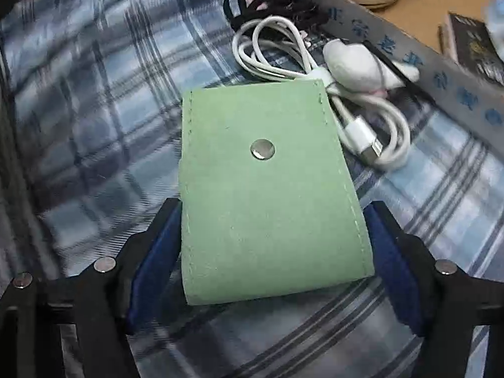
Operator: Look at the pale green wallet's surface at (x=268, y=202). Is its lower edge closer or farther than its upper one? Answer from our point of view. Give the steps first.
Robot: Normal (right, down, forward): x=0.00, y=-0.37, z=-0.93
Result: Closer
